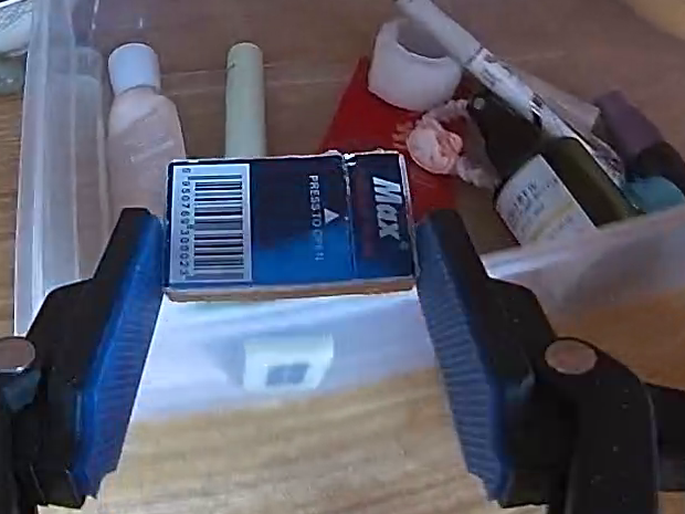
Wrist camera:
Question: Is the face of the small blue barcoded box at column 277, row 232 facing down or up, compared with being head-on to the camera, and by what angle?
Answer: 24° up

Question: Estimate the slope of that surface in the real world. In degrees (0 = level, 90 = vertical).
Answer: 10°

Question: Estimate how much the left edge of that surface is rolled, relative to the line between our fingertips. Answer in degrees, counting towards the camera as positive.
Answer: -1

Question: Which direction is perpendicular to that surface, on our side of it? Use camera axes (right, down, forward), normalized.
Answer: x=0.07, y=-0.37, z=-0.93

